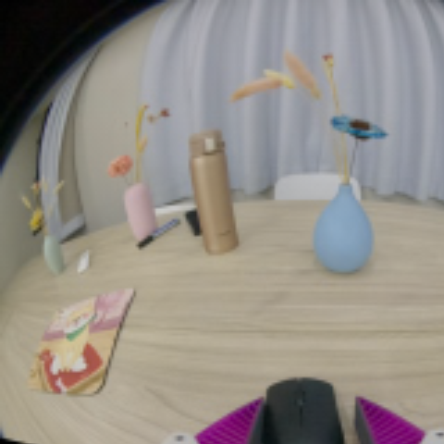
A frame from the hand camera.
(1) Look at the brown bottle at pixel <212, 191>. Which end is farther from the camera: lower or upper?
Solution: lower
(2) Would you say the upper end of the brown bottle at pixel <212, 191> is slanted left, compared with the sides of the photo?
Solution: yes
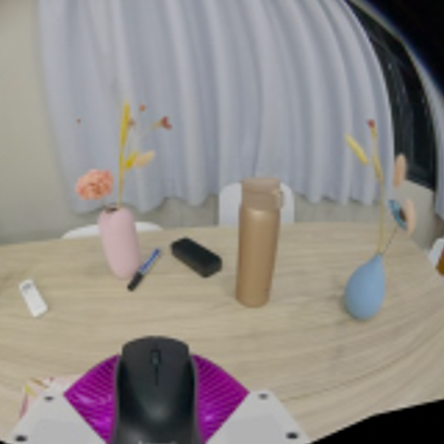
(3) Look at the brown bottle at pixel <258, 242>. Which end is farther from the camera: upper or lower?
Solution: lower
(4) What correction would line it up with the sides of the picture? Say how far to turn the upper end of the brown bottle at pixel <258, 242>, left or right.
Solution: turn it left by 6 degrees
